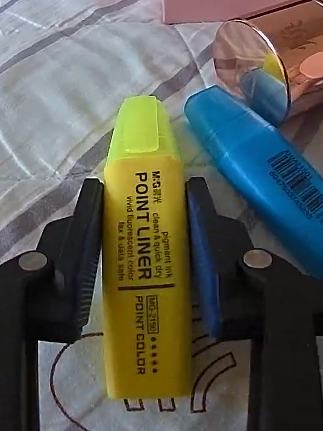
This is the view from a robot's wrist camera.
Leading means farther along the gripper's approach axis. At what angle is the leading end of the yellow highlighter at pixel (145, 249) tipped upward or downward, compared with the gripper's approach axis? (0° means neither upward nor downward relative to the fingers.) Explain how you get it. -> Ends: upper (139, 96); lower (151, 398)
Axis, lower to upper (right, down, forward): (-0.06, -0.95, 0.31)
Fingers: (-0.06, -0.56, 0.83)
Result: 38° up
